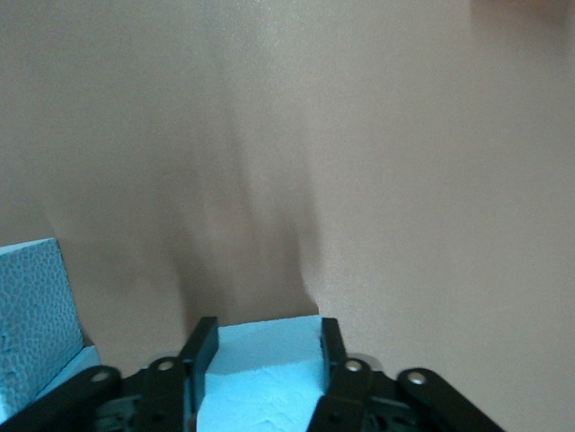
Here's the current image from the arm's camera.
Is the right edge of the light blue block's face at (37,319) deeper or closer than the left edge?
Deeper
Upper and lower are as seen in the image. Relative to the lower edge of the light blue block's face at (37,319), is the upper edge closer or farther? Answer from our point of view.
Farther
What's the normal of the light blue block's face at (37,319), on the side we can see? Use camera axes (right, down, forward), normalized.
x=0.98, y=-0.18, z=0.09
